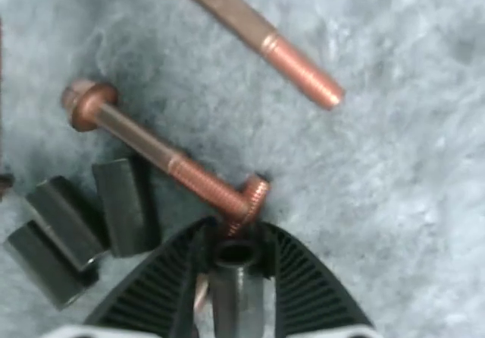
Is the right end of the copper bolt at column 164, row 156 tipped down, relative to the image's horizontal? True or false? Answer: true
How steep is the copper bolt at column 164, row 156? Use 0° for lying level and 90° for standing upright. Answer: 5°
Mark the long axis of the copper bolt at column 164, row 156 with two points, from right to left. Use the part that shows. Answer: column 248, row 215 and column 66, row 88
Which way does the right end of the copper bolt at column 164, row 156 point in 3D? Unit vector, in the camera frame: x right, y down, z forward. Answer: [0.82, 0.58, 0.05]
